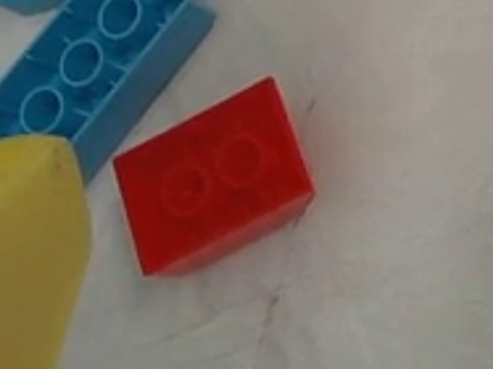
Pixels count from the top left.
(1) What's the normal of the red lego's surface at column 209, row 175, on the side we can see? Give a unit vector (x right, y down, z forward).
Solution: x=-0.32, y=-0.10, z=-0.94
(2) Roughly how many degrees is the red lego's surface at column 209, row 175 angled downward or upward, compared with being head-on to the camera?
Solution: Upward by 7°
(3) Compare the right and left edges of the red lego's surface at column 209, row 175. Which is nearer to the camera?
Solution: The right edge
